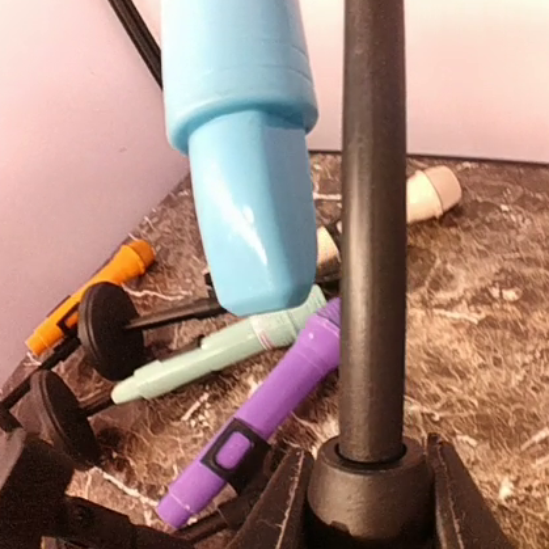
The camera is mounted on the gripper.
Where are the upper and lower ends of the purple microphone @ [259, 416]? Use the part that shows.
[351, 308] and [166, 522]
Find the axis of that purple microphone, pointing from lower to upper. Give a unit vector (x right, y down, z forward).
(0.66, -0.68, 0.31)
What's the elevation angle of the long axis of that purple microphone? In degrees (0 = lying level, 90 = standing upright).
4 degrees
